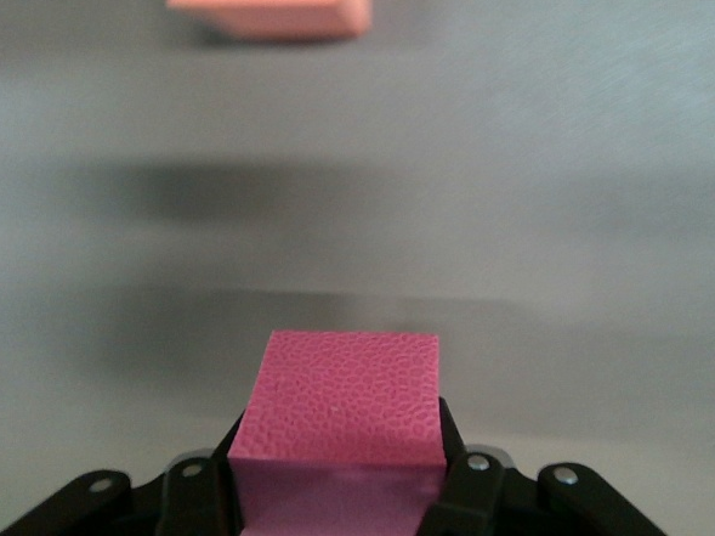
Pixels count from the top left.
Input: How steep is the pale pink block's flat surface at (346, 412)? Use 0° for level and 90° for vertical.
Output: 79°.
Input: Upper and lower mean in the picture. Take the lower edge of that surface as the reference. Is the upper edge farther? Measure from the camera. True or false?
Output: True.
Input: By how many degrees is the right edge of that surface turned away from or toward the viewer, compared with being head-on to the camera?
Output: Toward by 3°.
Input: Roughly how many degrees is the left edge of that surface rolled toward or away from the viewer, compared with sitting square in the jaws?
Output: 0°.
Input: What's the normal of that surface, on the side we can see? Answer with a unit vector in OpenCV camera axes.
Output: (-0.02, -0.88, -0.47)
